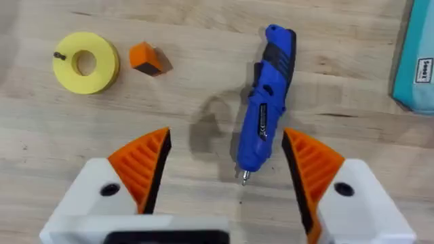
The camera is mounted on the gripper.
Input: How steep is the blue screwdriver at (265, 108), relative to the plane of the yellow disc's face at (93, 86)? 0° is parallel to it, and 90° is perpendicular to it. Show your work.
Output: Ends: upper (285, 26); lower (245, 186)
Axis, lower to upper (right, down, forward): x=0.25, y=-0.97, z=-0.02
Other normal: x=-0.01, y=0.08, z=-1.00
Result: 4 degrees
